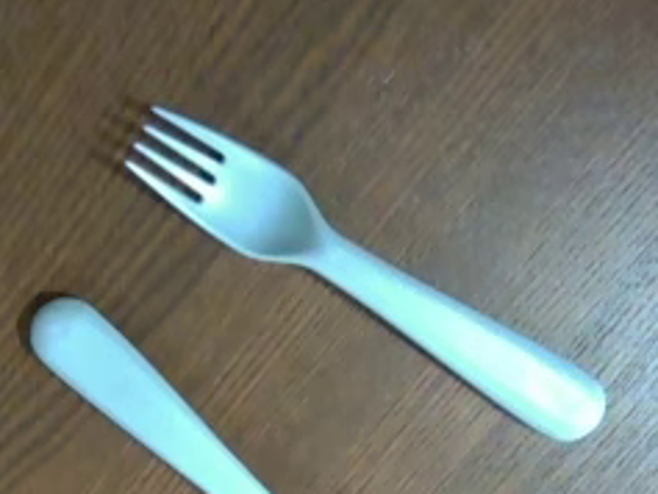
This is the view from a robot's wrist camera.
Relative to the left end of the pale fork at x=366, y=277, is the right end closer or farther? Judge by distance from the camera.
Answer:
farther
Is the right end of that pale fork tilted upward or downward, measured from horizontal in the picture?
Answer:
downward
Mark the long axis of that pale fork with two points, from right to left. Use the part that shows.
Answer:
x=596, y=425 and x=139, y=132
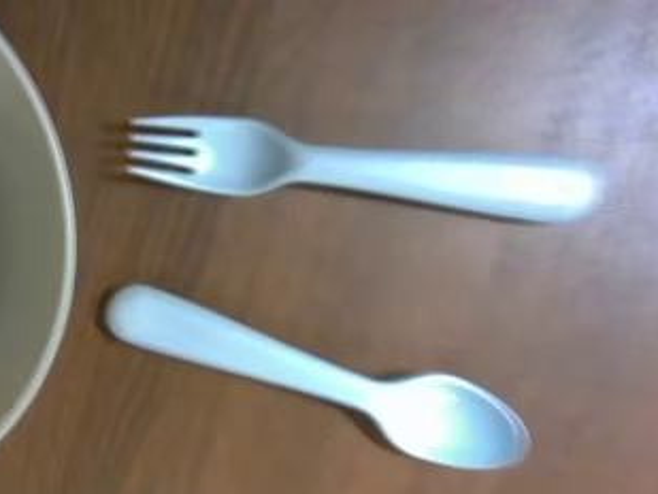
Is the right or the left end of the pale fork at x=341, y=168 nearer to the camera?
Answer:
the left end
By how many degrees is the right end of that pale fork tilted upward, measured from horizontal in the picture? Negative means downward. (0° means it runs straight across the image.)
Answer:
-6
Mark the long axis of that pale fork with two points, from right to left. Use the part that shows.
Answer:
x=599, y=196 and x=127, y=145
